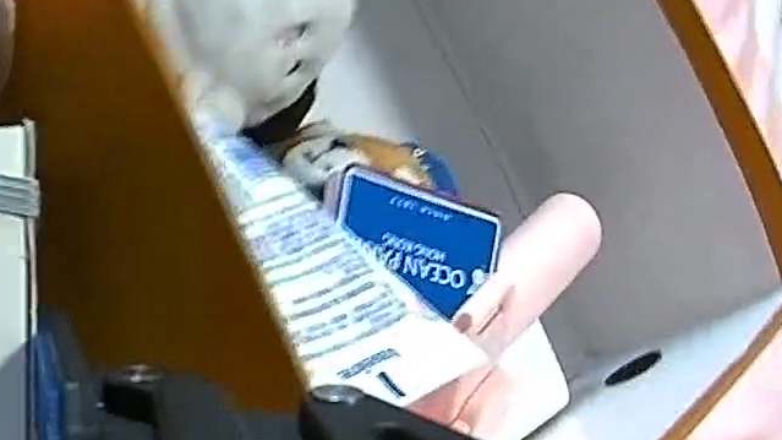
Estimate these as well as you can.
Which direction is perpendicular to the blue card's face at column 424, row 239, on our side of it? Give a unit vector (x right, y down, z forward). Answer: (0.54, -0.17, -0.82)
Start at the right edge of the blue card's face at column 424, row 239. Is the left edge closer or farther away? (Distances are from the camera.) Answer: closer
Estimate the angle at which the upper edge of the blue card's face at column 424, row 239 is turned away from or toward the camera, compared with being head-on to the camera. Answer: 11° away from the camera
